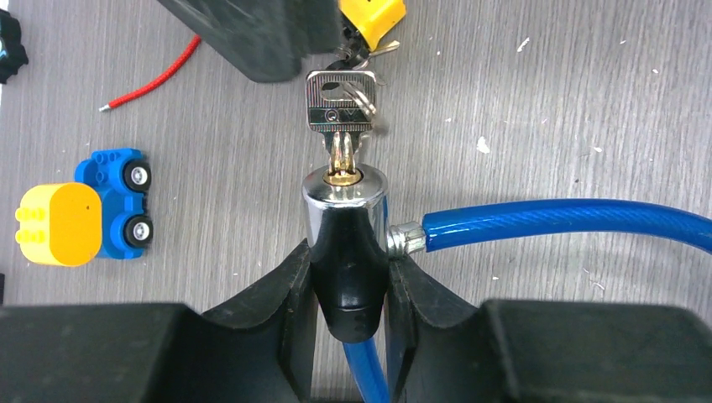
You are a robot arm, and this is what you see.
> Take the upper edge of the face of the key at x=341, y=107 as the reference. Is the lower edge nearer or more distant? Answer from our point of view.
More distant
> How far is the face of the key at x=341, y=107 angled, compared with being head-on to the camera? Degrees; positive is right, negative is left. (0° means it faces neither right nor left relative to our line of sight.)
1
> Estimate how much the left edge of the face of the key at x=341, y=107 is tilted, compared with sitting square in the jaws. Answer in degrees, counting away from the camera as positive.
-2
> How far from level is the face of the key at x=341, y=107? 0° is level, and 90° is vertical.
34 degrees
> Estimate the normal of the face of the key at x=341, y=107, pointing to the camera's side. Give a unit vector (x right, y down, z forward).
x=0.05, y=0.43, z=-0.90
